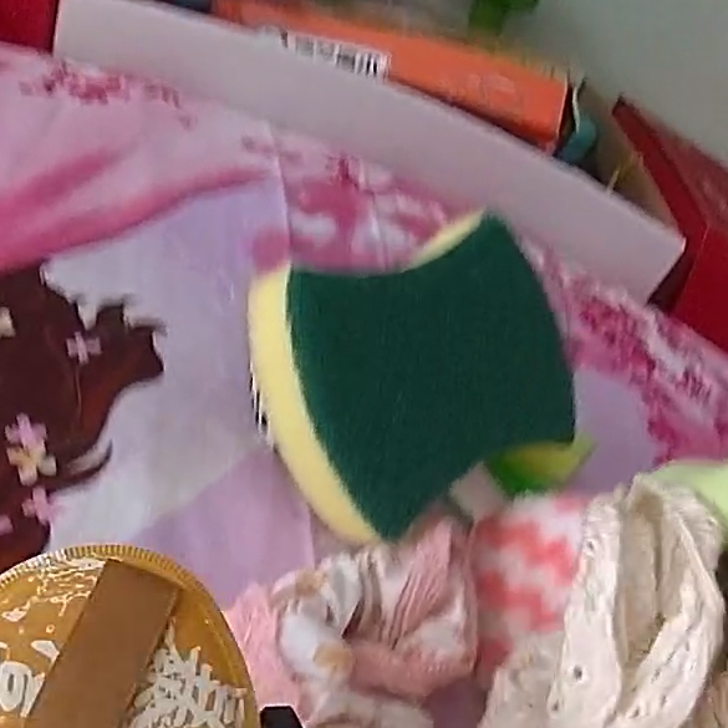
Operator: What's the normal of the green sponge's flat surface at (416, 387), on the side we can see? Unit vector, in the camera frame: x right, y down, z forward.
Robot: (0.49, -0.14, -0.86)
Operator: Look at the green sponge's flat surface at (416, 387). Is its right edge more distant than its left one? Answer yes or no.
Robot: Yes
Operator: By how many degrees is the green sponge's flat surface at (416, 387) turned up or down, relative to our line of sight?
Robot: 7 degrees up
